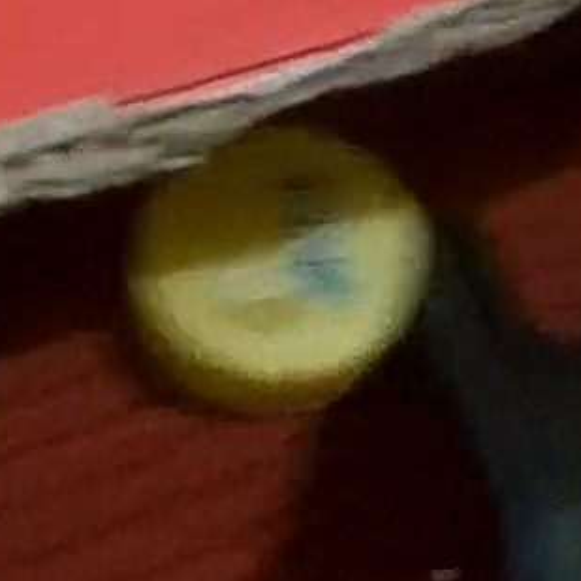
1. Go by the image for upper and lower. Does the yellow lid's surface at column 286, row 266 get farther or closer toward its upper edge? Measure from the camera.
Farther
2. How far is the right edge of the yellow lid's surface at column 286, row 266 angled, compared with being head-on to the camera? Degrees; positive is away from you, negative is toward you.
2
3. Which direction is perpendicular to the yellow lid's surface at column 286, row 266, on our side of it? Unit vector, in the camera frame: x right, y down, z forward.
(0.03, -0.33, -0.95)
